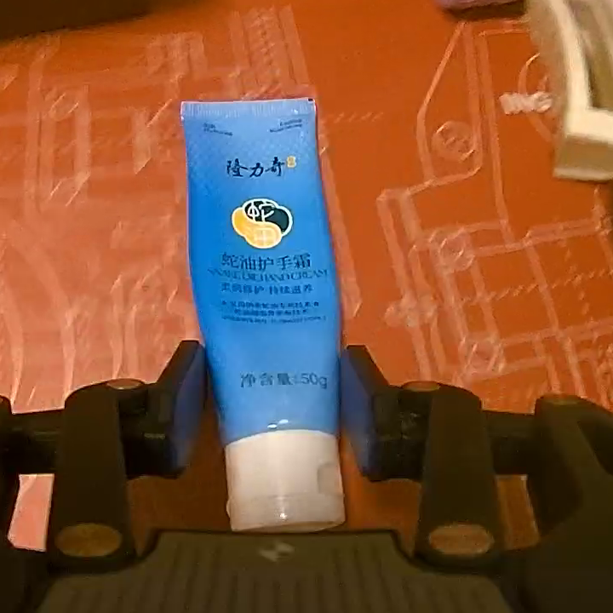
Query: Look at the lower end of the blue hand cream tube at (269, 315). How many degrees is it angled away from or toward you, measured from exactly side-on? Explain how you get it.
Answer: Ends: lower (288, 532); upper (251, 96)
Axis, upper to lower (right, down, forward): [0.10, 0.94, -0.32]
Result: toward by 21 degrees
